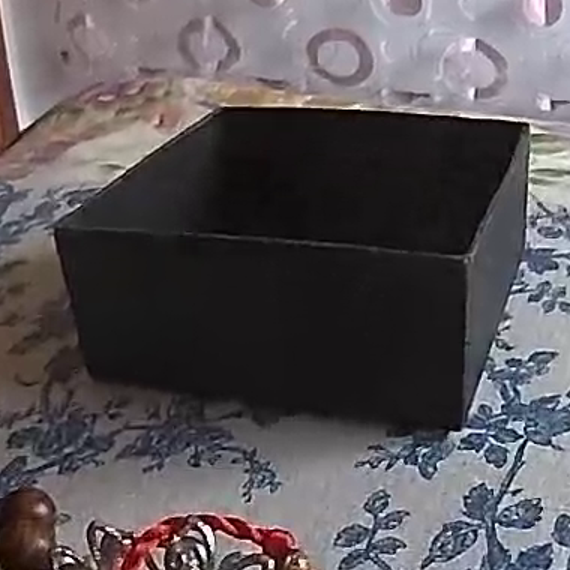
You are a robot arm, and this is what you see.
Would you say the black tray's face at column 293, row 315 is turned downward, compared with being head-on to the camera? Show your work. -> Normal (right, down, forward): x=-0.35, y=0.45, z=-0.82
Result: yes
